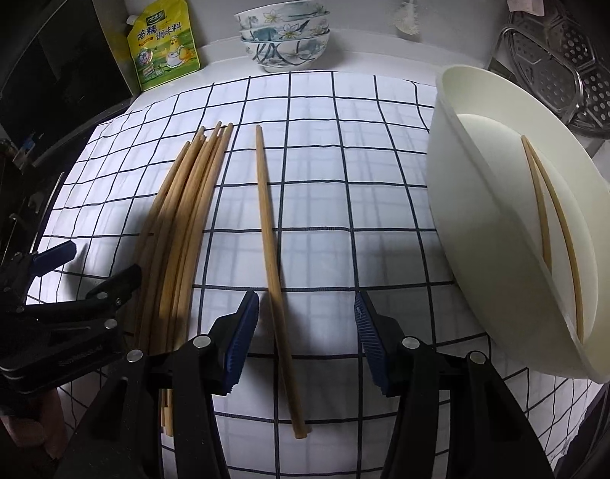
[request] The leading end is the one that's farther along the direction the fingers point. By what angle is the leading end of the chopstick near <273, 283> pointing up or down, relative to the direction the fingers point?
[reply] up by 50°
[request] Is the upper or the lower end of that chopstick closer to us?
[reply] the lower end
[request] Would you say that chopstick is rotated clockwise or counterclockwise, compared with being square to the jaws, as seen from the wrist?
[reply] counterclockwise
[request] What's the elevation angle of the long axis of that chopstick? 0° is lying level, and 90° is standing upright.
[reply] 0°
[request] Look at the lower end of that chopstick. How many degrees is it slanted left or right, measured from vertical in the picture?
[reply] right by 8°
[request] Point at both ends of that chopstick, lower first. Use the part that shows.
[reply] <300, 438> and <259, 125>
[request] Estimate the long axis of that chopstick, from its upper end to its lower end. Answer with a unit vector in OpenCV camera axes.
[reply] (0.17, 0.89, -0.43)
